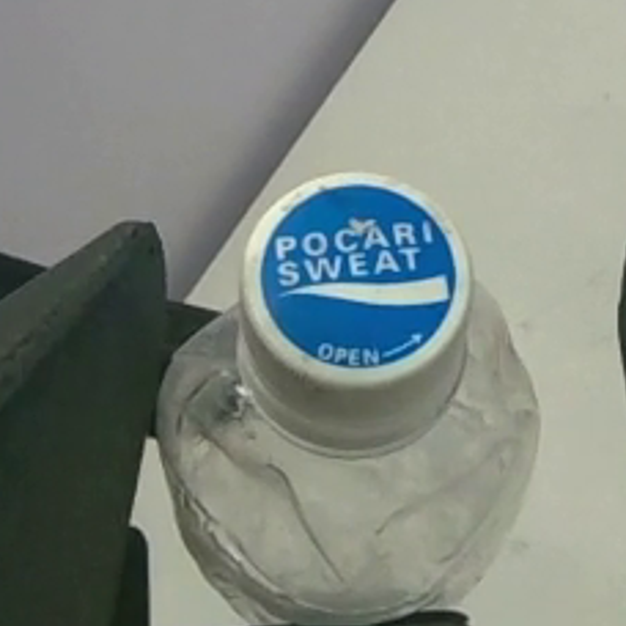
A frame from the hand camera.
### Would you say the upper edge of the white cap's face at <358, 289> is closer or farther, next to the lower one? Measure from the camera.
Farther

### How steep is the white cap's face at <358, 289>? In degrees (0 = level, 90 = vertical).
31°

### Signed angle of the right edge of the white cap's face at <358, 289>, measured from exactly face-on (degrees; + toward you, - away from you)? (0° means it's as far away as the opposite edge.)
-3

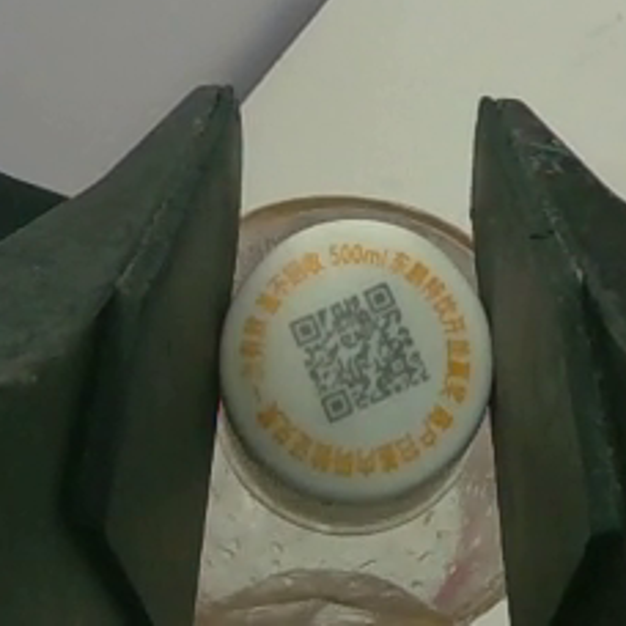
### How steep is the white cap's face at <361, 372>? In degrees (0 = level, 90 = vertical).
29°

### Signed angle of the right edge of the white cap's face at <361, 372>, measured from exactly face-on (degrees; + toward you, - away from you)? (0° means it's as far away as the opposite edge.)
0

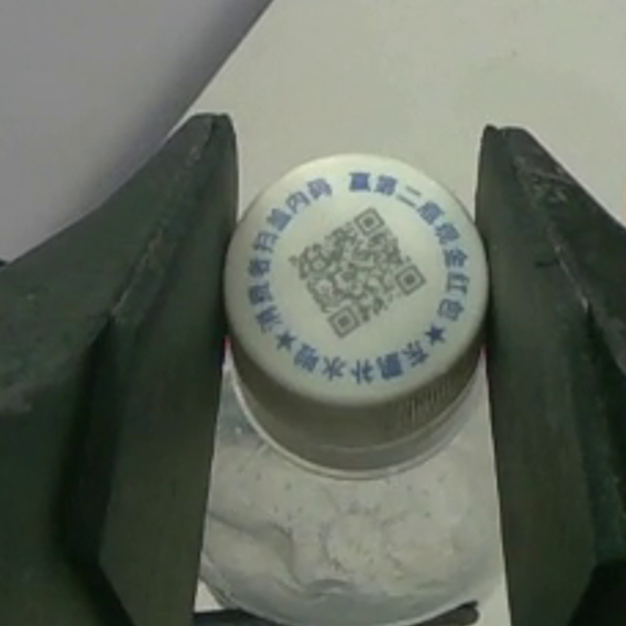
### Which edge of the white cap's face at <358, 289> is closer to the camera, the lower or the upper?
Lower

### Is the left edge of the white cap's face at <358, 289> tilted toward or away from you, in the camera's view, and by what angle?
0°

